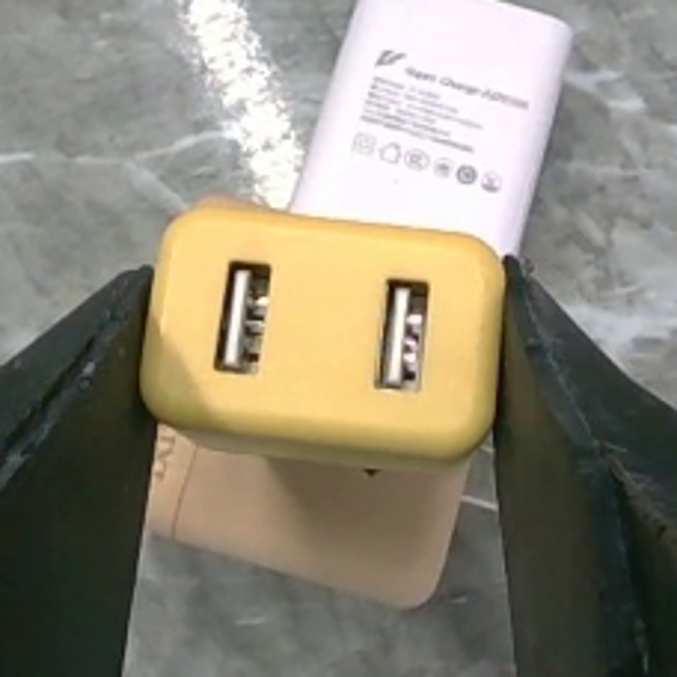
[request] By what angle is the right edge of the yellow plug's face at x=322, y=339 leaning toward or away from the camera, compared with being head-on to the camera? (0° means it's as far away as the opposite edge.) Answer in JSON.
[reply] {"direction": "toward", "degrees": 3}
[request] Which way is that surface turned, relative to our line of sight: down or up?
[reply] Up
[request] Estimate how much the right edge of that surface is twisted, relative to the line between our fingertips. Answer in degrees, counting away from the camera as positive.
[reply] -1
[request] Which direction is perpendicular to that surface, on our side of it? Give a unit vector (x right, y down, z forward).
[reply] (-0.04, -0.14, -0.99)
